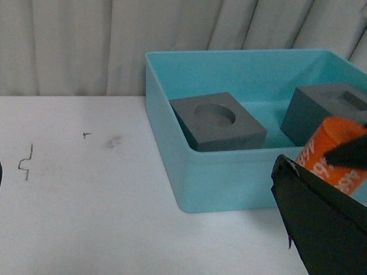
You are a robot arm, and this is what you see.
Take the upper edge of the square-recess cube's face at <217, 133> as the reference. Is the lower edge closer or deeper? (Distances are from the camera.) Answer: closer
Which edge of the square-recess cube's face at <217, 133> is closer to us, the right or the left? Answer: the left edge
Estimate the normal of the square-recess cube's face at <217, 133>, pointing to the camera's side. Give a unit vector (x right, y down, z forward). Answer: (0.17, -0.75, -0.64)
